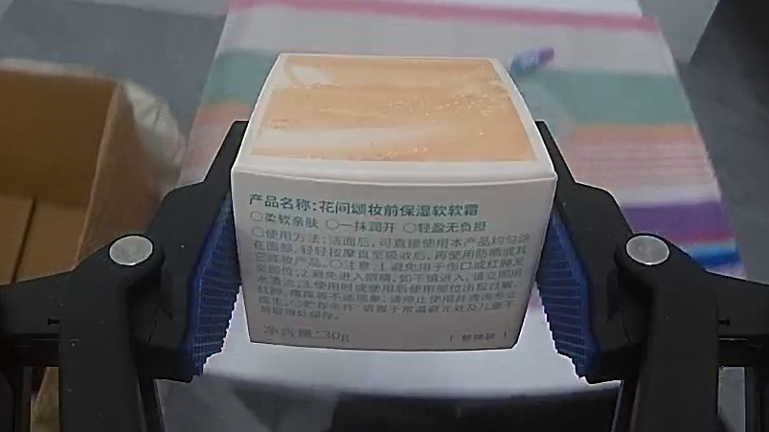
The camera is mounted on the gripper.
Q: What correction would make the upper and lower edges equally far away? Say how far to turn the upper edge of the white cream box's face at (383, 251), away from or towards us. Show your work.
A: Normal (right, down, forward): x=0.03, y=0.54, z=-0.84
Result: turn it away from us by 36°
